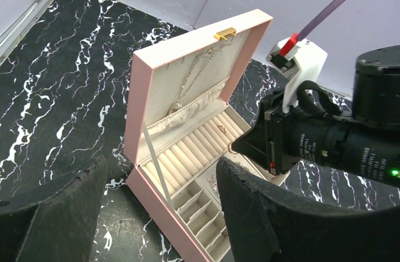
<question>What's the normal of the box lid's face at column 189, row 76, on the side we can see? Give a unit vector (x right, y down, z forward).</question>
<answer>x=0.72, y=0.65, z=-0.24</answer>
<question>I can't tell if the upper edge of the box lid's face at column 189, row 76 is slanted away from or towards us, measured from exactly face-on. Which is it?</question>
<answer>Towards us</answer>
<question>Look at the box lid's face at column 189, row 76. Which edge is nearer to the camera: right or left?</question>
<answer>The left edge</answer>
